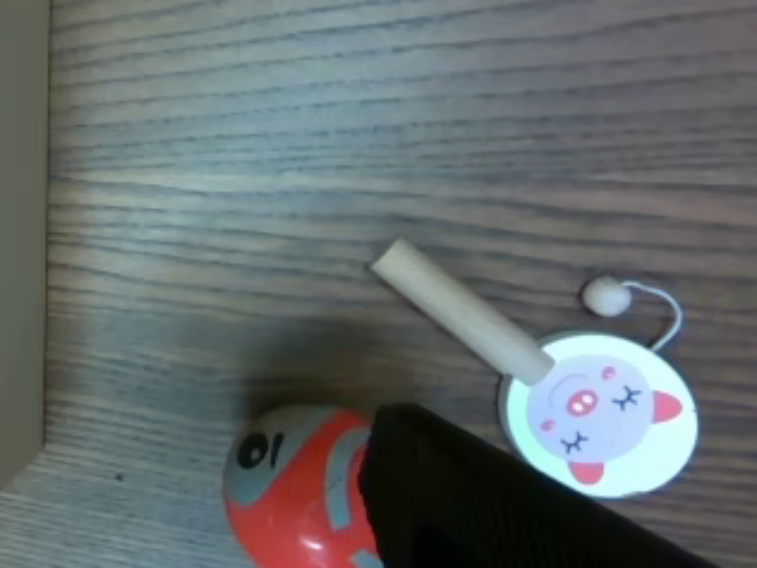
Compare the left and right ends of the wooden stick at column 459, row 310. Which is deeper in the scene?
The right end
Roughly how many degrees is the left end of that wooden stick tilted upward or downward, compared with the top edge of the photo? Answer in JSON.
{"direction": "up", "degrees": 37}
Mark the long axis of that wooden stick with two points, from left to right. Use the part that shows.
column 383, row 252 and column 544, row 375
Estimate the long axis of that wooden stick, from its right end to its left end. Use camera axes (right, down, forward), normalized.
(-0.76, -0.64, -0.14)
